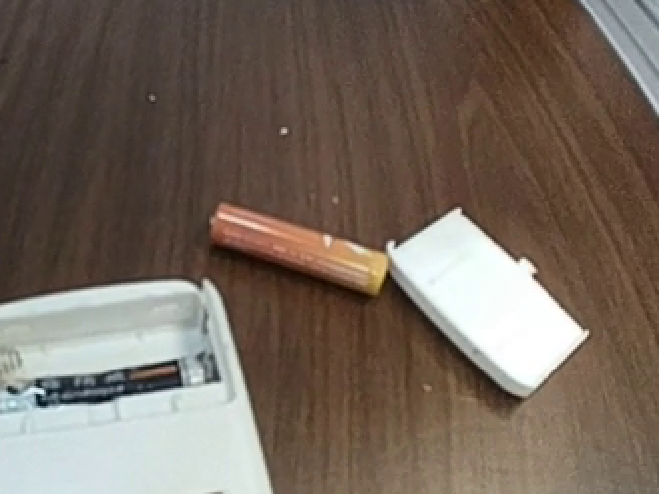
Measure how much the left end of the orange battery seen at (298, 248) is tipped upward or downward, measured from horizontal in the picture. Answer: upward by 18°
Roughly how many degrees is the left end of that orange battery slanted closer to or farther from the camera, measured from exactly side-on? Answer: farther from the camera by 5°
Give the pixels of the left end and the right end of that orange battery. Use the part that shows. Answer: (210, 219) and (385, 277)
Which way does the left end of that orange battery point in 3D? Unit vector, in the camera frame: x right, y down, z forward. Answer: (-0.95, -0.31, 0.03)
